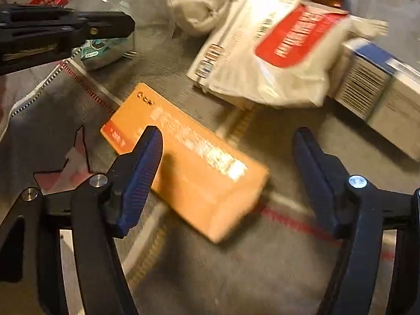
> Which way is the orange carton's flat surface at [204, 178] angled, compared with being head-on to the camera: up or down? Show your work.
Normal (right, down, forward): x=-0.27, y=-0.26, z=-0.93
Result: up
